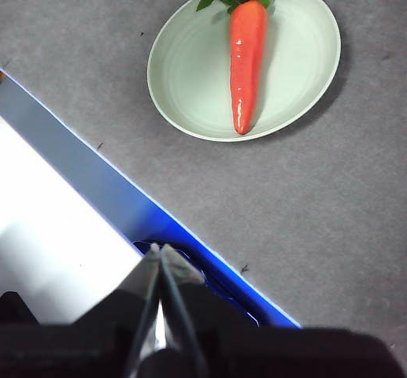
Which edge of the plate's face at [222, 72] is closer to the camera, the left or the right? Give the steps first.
Normal (right, down, forward): x=-0.22, y=-0.31, z=-0.92
Result: Right

